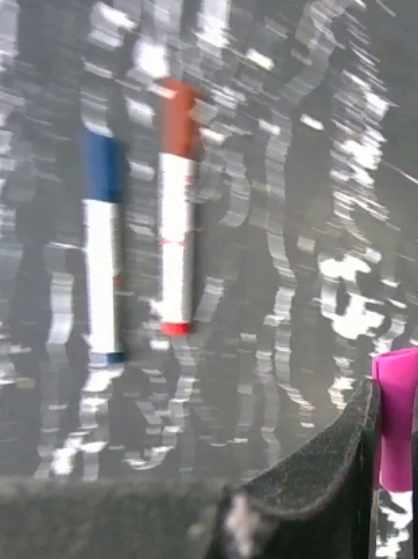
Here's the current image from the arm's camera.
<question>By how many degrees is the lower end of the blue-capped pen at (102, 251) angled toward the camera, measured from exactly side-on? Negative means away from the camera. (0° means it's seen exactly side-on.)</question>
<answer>-3</answer>
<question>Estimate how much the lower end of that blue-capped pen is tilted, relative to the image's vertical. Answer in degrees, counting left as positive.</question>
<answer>0</answer>
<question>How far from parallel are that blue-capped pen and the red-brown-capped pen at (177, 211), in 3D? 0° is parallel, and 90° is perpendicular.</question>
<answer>2°</answer>
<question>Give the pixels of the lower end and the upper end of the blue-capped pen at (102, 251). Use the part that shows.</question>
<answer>(103, 365) and (102, 131)</answer>
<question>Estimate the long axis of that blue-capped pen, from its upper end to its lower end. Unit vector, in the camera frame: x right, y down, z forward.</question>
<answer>x=-0.04, y=1.00, z=0.09</answer>
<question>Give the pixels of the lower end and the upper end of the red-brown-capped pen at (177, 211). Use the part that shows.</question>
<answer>(174, 334) and (180, 80)</answer>
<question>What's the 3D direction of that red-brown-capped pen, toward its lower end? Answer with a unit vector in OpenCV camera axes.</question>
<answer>x=-0.04, y=1.00, z=0.05</answer>
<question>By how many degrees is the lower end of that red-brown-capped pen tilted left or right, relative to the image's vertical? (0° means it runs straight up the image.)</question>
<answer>left by 1°</answer>
